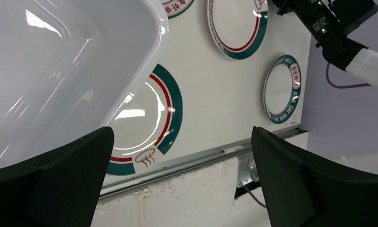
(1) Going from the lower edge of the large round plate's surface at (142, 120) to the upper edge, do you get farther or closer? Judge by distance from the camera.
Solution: closer
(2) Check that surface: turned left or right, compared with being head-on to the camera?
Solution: right
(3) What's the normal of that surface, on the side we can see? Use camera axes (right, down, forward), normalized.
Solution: x=0.61, y=0.19, z=-0.77
